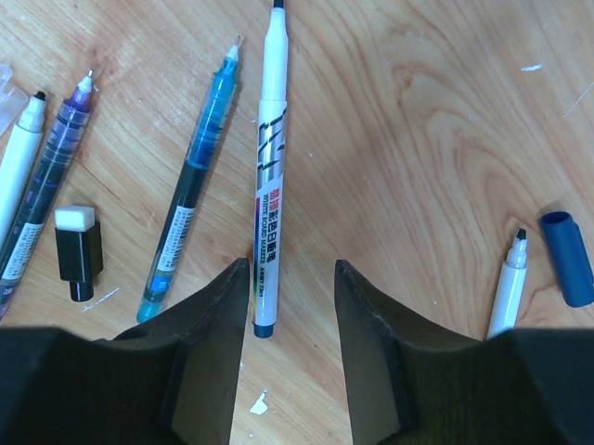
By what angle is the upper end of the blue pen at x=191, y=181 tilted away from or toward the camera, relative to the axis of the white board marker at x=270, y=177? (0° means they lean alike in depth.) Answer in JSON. {"direction": "toward", "degrees": 5}
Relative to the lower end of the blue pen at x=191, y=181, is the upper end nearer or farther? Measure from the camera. nearer
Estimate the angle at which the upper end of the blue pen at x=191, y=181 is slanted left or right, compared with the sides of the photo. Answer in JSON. {"direction": "right", "degrees": 18}
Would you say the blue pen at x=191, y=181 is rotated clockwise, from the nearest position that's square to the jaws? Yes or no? yes
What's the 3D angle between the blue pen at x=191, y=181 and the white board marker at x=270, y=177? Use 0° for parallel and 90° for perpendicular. 19 deg
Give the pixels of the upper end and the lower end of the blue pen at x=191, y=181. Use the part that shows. x=239, y=39 and x=144, y=323
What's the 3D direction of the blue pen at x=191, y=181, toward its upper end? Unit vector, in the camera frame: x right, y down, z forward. [0.39, -0.88, -0.29]
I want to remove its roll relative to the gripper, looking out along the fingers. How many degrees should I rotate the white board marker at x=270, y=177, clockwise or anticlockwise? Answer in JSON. {"turn": "anticlockwise", "degrees": 4}
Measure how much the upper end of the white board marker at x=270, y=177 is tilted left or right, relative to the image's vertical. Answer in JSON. {"direction": "right", "degrees": 2}
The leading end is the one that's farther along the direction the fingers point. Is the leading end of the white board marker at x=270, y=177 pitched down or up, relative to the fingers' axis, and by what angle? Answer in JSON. {"direction": "up", "degrees": 58}
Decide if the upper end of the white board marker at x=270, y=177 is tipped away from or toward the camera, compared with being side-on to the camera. toward
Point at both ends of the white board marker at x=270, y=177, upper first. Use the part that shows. x=278, y=0 and x=263, y=338
